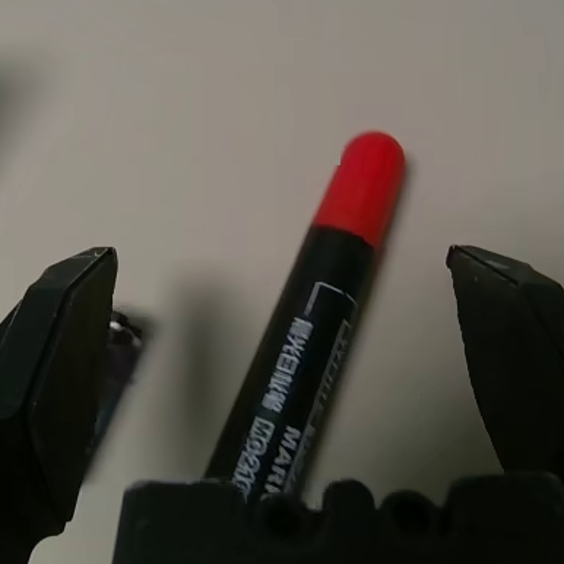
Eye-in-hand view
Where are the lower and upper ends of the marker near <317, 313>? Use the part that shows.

<243, 499> and <386, 134>

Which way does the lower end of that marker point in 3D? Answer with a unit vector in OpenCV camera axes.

x=-0.37, y=0.86, z=-0.36

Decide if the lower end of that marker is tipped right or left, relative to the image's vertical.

Left.

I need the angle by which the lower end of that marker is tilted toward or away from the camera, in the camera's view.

22° toward.

